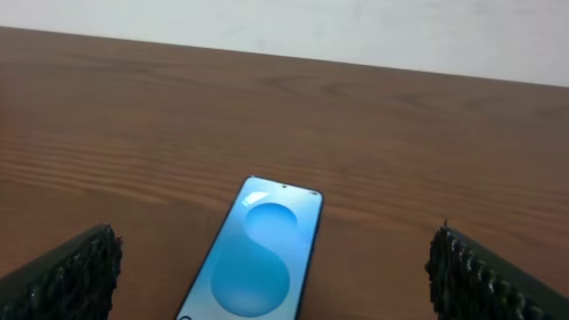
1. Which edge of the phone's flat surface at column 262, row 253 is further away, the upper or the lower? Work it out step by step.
Normal (right, down, forward): [0.08, -0.77, -0.63]
Result: Upper
